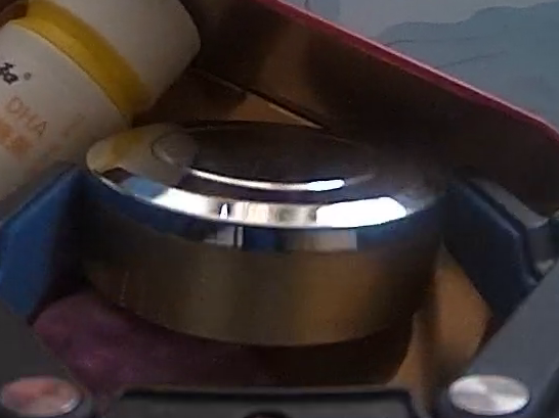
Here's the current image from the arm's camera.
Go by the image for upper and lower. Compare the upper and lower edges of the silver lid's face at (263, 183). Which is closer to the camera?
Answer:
The lower edge.
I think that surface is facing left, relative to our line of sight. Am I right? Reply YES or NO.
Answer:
NO
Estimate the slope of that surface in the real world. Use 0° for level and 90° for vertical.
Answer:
40 deg.
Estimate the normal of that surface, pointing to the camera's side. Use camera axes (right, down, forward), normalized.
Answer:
(0.09, -0.87, -0.49)
